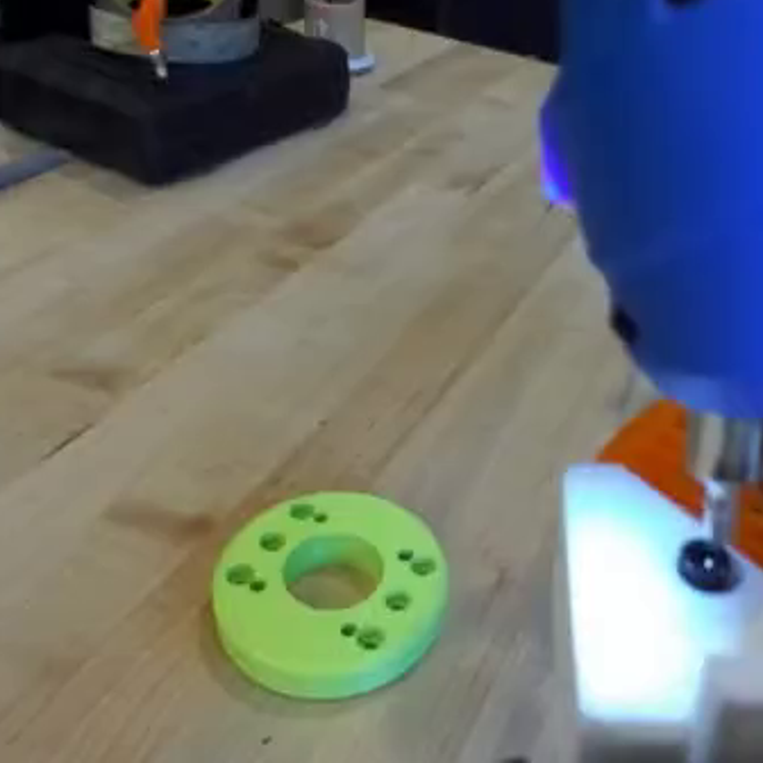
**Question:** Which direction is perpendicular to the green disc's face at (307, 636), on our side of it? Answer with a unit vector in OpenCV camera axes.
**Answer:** x=0.02, y=-0.77, z=-0.63

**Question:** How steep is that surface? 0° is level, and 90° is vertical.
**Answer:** 1°

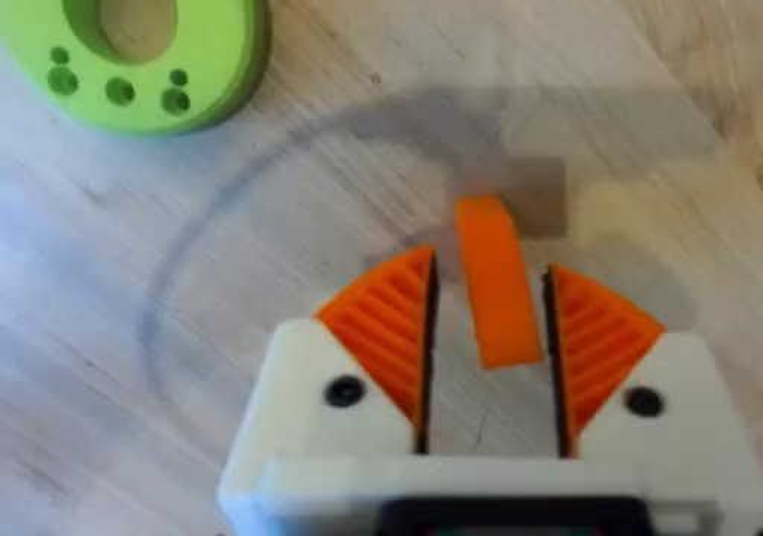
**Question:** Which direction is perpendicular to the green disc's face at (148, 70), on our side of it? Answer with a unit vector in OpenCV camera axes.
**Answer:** x=-0.08, y=0.28, z=-0.96

